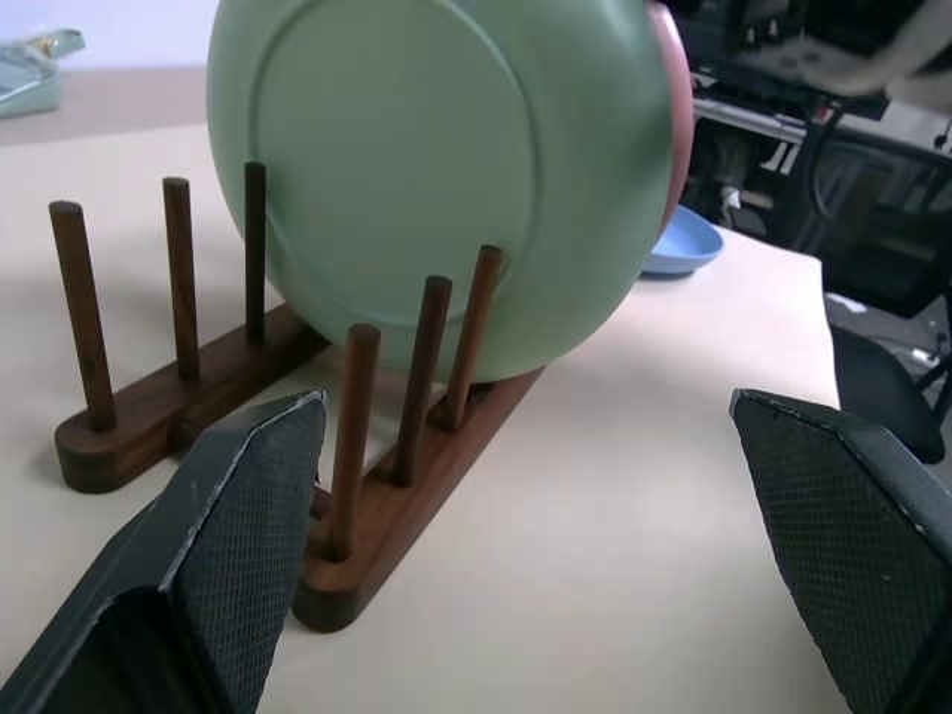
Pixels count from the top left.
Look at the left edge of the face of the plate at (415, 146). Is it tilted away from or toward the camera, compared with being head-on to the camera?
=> Away from the camera
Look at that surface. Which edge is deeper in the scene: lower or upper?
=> The lower edge
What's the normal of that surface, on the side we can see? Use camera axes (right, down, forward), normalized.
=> [-0.40, 0.44, -0.80]
